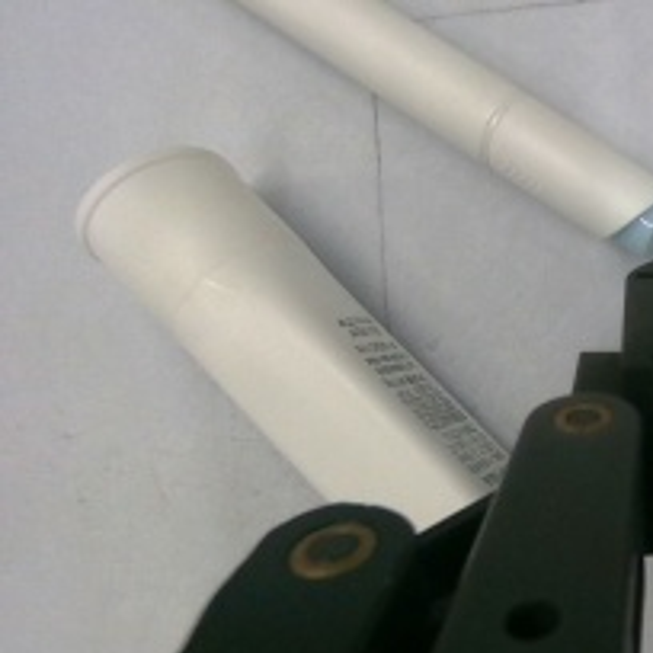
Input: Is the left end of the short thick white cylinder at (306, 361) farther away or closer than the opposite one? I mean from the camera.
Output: Farther away
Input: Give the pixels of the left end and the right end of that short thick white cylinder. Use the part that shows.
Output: (114, 170) and (461, 516)
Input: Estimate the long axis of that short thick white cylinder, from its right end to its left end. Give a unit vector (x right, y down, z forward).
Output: (-0.61, -0.67, 0.42)
